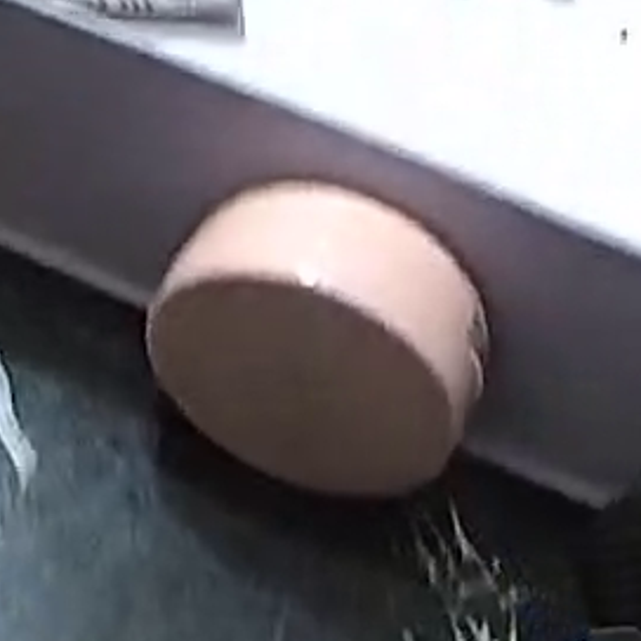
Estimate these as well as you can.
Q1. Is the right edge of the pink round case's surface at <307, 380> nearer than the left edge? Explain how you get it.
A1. Normal (right, down, forward): (-0.34, 0.71, -0.62)
Result: yes

